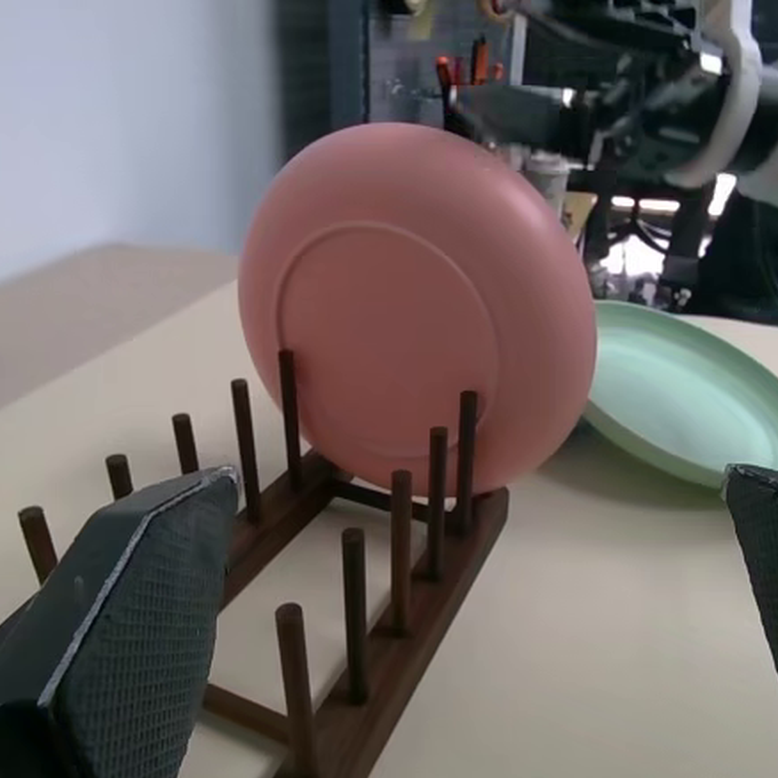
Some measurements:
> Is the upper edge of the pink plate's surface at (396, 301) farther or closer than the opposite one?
Closer.
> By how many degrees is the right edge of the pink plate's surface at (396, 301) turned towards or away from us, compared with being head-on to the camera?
28 degrees towards.
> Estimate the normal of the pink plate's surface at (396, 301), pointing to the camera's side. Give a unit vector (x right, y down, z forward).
[-0.45, 0.42, -0.79]
